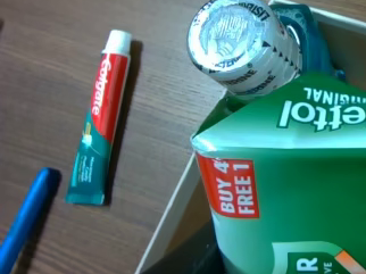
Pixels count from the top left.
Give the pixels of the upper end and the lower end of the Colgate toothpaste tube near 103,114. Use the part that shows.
121,31 and 83,204
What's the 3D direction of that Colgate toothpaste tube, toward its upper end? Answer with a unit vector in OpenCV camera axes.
(0.12, -0.99, 0.05)
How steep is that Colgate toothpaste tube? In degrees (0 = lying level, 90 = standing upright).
4 degrees.
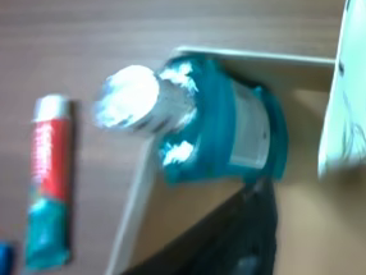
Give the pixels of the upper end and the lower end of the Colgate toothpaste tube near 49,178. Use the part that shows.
52,95 and 45,269
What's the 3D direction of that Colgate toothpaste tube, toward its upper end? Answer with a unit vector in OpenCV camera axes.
(-0.11, -0.98, 0.17)
